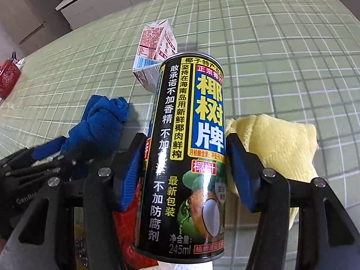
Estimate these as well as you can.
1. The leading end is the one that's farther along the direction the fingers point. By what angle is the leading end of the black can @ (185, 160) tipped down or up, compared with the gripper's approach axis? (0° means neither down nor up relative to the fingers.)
43° up
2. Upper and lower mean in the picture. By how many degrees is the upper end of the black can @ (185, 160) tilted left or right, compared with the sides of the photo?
7° right
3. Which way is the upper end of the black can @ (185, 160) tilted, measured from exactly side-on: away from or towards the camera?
away
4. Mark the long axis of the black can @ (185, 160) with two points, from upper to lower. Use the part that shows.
(196, 53) and (171, 263)
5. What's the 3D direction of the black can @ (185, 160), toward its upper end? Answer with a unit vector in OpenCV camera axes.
x=0.12, y=-0.94, z=0.31
